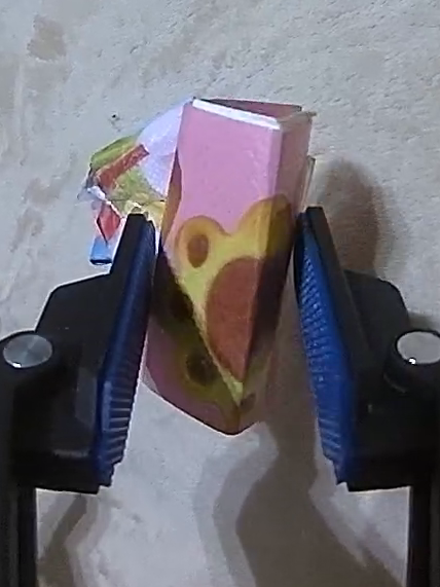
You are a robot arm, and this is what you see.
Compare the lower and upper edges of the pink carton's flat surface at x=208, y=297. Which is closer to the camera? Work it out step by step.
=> Normal (right, down, forward): x=-0.57, y=0.30, z=-0.76
Result: the upper edge
